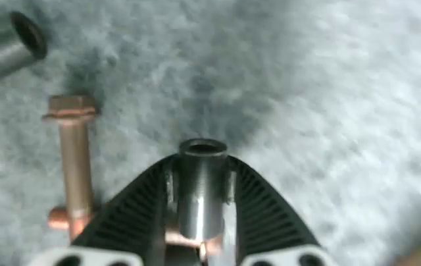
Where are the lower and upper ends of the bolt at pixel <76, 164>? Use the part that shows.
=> <83, 237> and <69, 95>
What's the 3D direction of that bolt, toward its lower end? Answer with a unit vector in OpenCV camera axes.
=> x=-0.05, y=0.92, z=0.38
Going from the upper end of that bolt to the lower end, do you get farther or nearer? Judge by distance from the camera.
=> farther
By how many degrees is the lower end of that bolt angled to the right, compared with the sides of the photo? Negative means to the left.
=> 5
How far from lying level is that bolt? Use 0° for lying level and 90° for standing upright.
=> 4°
